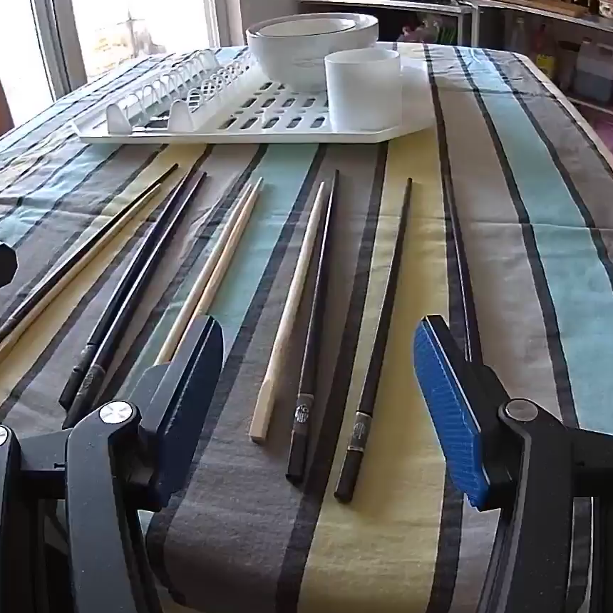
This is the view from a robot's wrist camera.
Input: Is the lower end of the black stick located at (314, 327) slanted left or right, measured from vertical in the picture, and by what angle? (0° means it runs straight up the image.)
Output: Left by 8 degrees.
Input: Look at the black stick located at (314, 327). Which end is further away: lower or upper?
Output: Upper.
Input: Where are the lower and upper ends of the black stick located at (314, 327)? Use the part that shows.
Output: (293, 483) and (335, 169)
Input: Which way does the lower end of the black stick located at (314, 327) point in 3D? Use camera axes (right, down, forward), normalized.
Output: x=-0.11, y=0.71, z=-0.69
